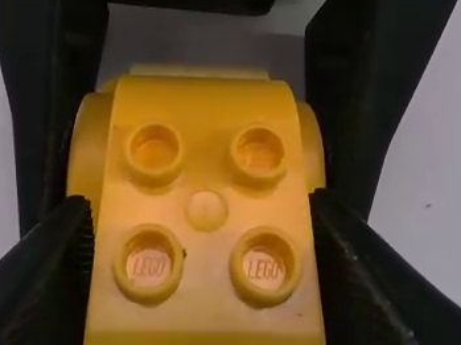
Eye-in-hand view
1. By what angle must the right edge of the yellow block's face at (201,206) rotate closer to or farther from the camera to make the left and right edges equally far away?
Turn it closer to the camera by 4 deg
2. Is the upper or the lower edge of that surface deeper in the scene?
Upper
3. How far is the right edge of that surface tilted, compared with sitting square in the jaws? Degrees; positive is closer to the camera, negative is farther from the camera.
-4
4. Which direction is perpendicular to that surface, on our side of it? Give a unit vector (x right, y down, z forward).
[0.11, -0.26, -0.96]
